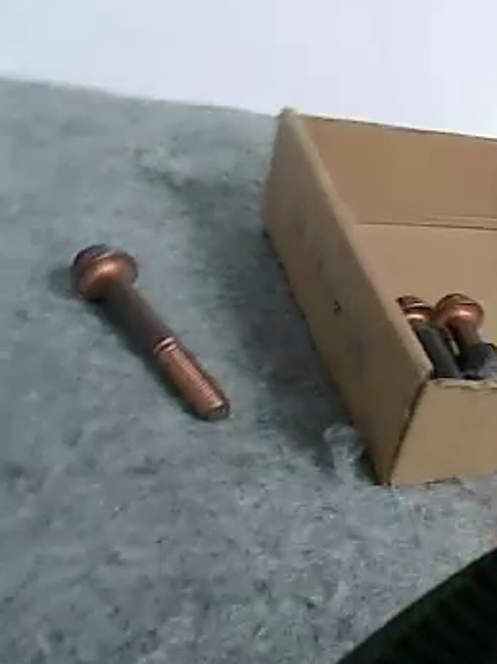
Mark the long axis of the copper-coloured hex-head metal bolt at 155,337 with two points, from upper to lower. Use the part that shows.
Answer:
82,249 and 222,419
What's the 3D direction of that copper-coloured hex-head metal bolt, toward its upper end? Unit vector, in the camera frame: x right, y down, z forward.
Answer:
(-0.51, -0.63, 0.58)
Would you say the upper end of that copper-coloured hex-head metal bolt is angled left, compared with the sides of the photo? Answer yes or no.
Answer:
Yes
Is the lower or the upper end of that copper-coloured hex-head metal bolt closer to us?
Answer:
The lower end
